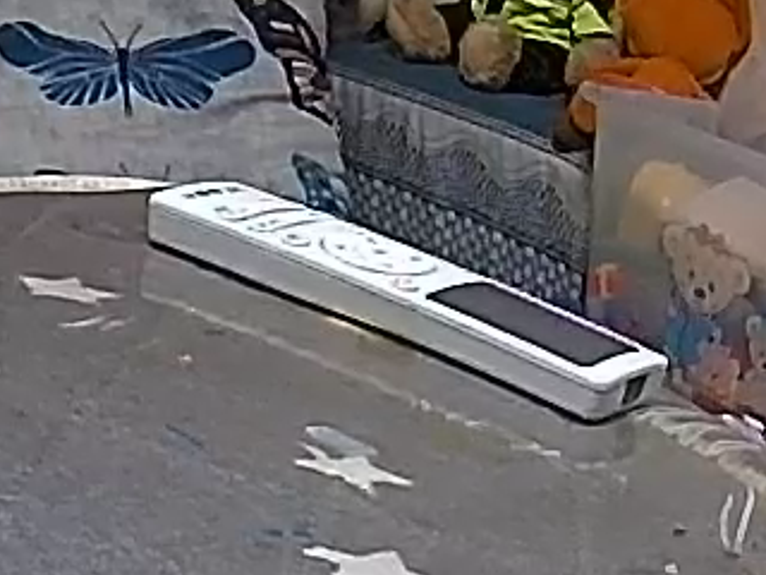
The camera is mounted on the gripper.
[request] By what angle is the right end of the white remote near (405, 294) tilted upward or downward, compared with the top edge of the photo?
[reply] downward by 22 deg
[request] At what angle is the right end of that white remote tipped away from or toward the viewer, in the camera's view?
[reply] toward the viewer by 28 deg
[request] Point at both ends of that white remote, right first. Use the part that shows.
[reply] (651, 403) and (152, 199)
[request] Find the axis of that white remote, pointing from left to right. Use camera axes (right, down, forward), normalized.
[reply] (0.83, 0.30, -0.47)
